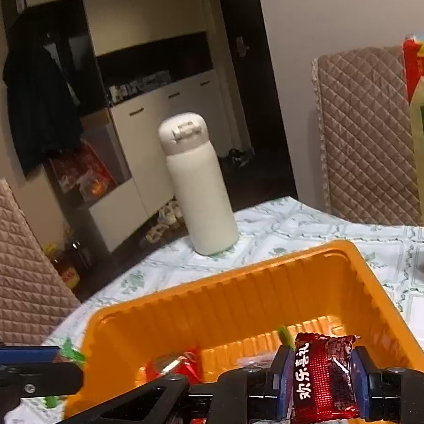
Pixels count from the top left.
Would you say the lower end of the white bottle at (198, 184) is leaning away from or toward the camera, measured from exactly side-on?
Away.
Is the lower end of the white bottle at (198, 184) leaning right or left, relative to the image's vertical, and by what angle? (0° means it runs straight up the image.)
Right by 17 deg.
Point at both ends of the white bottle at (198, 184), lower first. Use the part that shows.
(221, 253) and (177, 114)
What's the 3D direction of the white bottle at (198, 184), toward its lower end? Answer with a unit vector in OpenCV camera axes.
x=0.29, y=0.87, z=0.40
